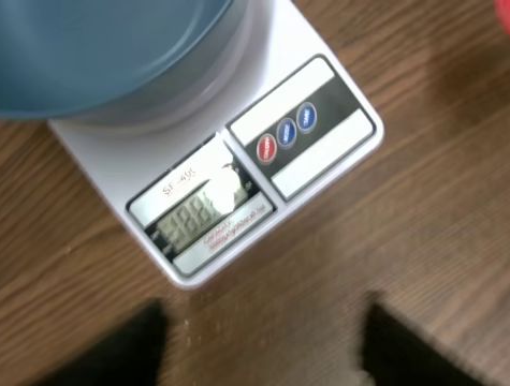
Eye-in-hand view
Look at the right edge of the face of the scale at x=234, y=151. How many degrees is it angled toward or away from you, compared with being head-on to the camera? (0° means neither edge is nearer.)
Toward by 4 degrees

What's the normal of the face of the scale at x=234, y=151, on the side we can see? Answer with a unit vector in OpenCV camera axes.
x=-0.01, y=0.06, z=-1.00

